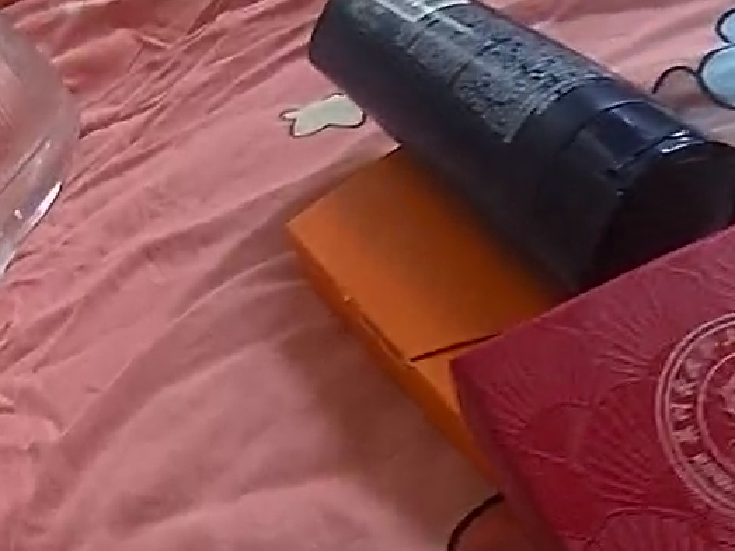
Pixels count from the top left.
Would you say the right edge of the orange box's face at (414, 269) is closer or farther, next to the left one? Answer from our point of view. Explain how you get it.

Normal (right, down, forward): x=-0.41, y=-0.65, z=-0.64
Result: Closer.

